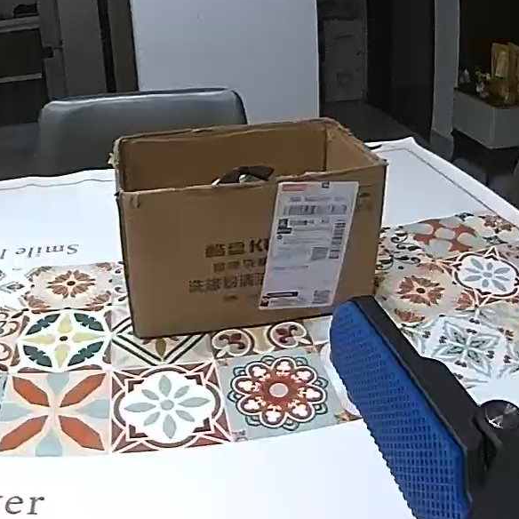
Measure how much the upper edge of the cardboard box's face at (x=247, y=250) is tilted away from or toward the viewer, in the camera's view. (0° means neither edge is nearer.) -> 31 degrees toward the viewer.
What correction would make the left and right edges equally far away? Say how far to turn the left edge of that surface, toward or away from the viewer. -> Turn it 15 degrees away from the viewer.
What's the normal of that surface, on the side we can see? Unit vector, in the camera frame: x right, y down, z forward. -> [0.24, 0.52, -0.82]
